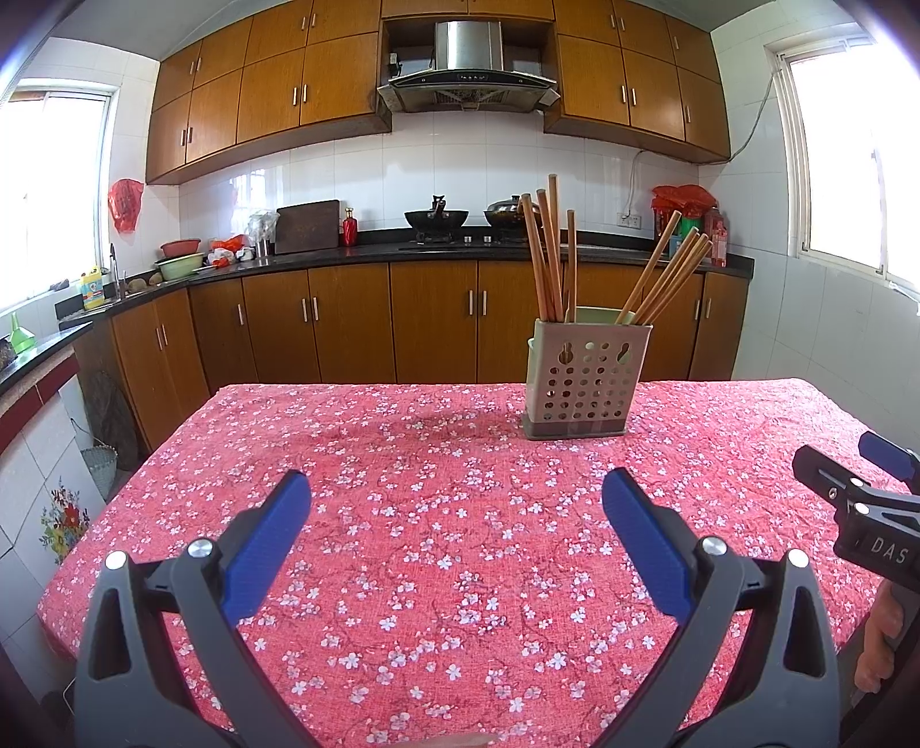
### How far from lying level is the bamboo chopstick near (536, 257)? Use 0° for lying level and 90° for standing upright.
58°

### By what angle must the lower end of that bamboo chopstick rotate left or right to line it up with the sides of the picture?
turn it left by 9°

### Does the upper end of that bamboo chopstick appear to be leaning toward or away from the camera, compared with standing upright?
toward the camera

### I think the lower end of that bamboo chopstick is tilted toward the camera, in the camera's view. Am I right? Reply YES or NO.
NO

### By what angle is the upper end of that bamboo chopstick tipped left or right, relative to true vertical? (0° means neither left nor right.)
left by 10°

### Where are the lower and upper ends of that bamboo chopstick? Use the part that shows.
(545, 321) and (525, 193)

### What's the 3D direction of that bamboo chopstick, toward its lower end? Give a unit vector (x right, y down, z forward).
(0.26, 0.60, 0.76)

